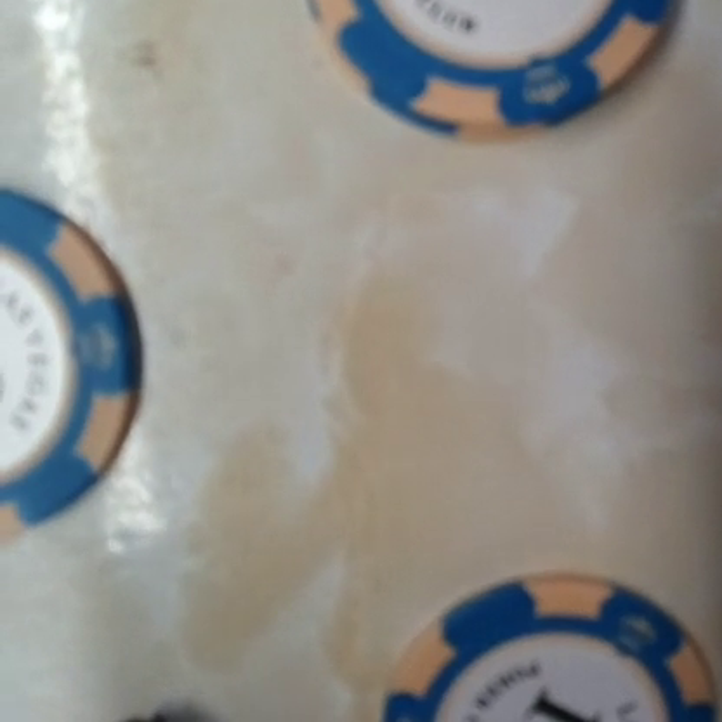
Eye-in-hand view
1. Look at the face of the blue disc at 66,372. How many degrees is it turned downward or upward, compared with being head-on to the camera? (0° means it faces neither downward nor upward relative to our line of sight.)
5° downward
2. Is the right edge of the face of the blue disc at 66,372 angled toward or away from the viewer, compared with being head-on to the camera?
toward the viewer
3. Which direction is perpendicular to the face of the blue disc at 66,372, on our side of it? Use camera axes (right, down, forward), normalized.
x=-0.11, y=0.07, z=-0.99
